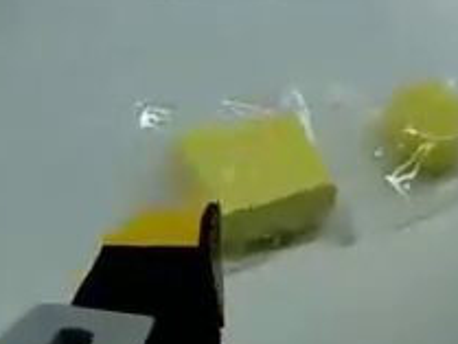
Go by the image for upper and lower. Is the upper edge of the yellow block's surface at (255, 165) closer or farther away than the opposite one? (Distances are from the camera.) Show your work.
Normal (right, down, forward): x=0.12, y=-0.61, z=-0.79
Result: Farther away.
